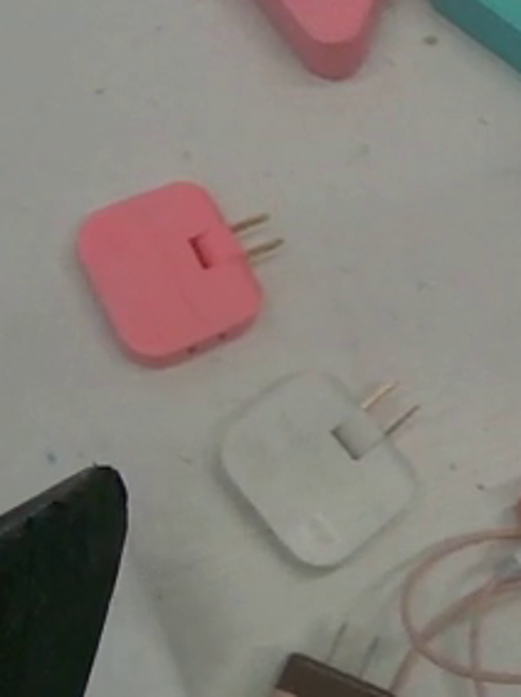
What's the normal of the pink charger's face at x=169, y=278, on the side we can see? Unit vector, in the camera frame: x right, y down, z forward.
x=0.07, y=-0.31, z=-0.95
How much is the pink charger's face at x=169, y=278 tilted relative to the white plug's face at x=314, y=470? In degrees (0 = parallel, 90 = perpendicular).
1°
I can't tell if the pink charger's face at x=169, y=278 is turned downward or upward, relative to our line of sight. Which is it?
up
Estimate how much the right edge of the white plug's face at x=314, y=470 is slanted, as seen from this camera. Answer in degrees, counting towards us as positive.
-7
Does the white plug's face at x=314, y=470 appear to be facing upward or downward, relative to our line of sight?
up
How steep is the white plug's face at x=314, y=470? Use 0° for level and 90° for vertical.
1°
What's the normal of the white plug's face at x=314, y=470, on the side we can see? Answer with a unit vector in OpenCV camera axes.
x=0.06, y=-0.34, z=-0.94
